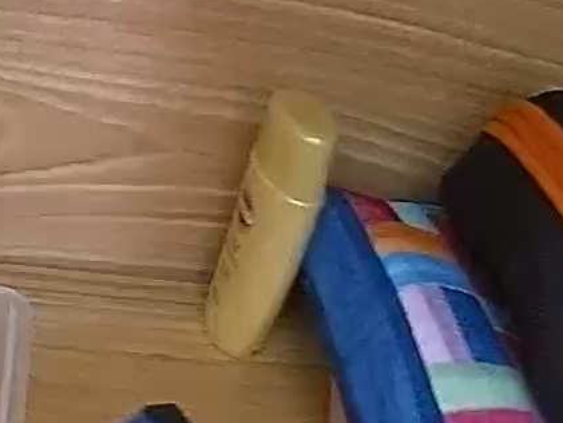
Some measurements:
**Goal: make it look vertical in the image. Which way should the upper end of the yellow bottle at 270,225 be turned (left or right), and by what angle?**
turn it left by 17°

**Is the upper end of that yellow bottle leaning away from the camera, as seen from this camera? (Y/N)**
N

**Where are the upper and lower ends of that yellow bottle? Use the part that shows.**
305,94 and 227,353

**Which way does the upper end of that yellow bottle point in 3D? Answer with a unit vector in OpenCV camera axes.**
[0.27, -0.84, -0.48]

